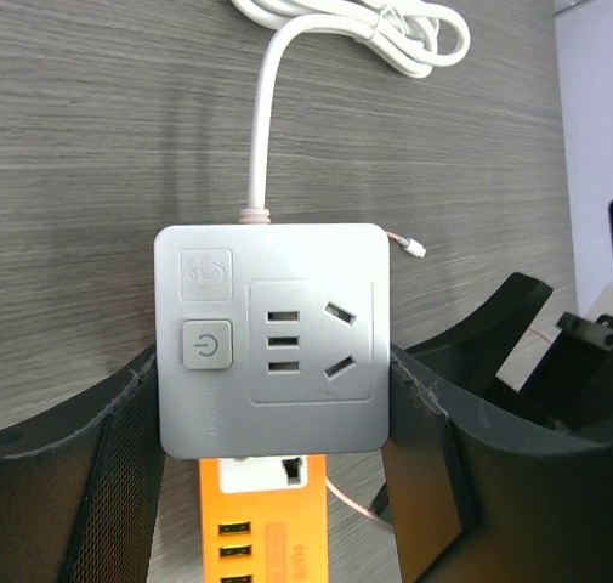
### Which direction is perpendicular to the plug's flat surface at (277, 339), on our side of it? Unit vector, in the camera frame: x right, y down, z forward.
(0.09, 0.04, -1.00)

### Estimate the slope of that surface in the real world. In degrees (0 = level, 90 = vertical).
36°

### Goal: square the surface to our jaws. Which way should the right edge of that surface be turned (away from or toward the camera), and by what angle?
turn it 2° toward the camera

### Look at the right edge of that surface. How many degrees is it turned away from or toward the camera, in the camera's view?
2° away

